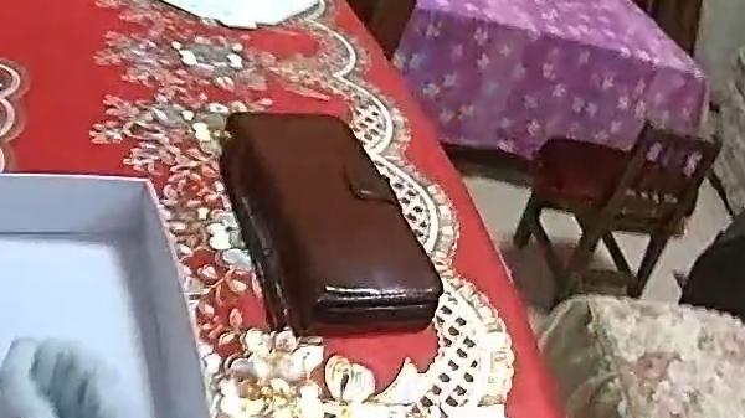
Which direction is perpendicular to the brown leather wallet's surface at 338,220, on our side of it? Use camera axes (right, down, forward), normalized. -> x=0.29, y=-0.79, z=-0.55
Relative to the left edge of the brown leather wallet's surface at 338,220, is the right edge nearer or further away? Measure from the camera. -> Further away
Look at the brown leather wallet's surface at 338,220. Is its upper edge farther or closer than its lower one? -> Farther
